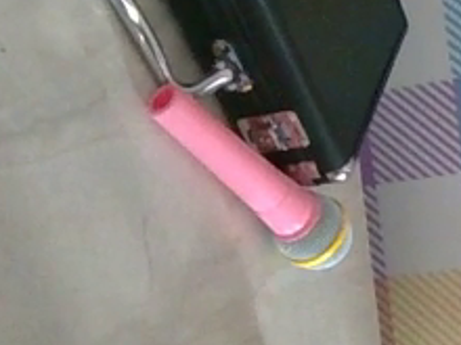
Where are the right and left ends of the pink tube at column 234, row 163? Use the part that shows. column 309, row 229 and column 155, row 93
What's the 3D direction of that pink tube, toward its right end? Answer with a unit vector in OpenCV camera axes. x=0.62, y=0.56, z=0.56
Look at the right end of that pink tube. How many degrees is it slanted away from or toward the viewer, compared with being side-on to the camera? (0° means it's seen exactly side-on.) 34 degrees away from the viewer
